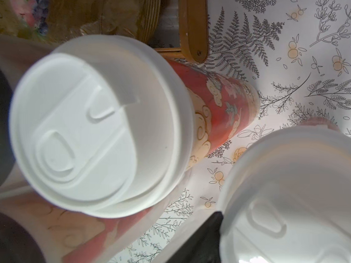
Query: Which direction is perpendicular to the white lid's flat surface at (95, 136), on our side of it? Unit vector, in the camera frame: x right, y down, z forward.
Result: [-0.60, 0.24, -0.76]
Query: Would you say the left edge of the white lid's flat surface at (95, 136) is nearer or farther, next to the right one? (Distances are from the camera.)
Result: farther
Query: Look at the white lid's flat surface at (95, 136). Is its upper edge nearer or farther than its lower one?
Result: nearer
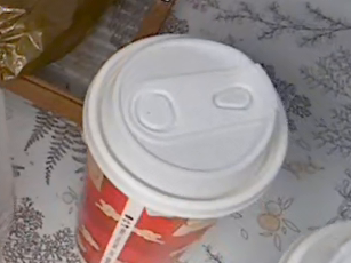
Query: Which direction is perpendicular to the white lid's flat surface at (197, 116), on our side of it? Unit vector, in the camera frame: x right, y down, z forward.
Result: [0.20, -0.43, -0.88]
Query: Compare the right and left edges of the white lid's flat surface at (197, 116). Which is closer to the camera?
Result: left
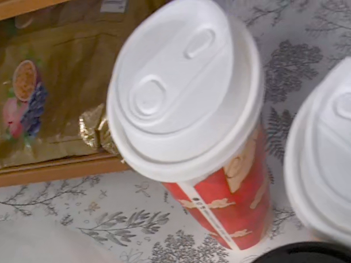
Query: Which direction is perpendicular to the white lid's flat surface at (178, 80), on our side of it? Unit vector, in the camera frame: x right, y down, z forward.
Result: [-0.37, -0.46, -0.80]
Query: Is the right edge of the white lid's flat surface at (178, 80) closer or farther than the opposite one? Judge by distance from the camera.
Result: closer
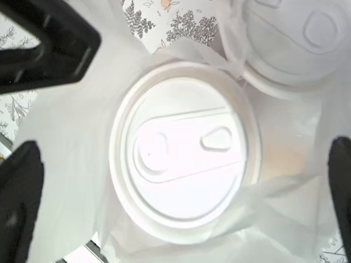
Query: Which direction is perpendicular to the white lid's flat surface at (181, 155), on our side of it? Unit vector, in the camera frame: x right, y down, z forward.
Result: [-0.21, 0.22, -0.95]
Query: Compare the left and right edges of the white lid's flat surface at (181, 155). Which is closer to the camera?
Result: right
